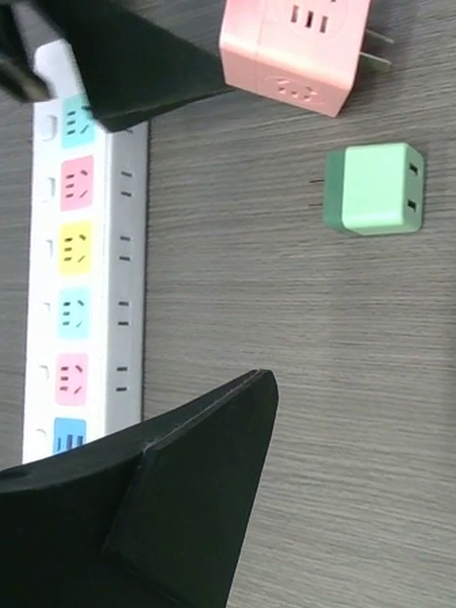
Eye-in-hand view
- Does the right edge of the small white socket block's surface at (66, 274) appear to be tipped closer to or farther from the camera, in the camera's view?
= Closer
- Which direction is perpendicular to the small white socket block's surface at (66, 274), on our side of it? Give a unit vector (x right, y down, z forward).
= [-0.68, -0.07, -0.73]
